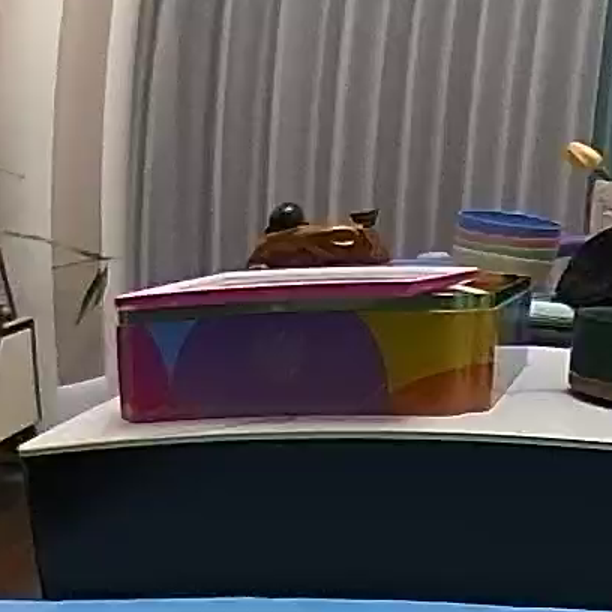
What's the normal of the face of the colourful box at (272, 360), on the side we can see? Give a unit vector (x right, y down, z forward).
x=-0.34, y=0.13, z=-0.93
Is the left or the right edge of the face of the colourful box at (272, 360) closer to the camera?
right
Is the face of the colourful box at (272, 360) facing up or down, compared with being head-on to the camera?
down
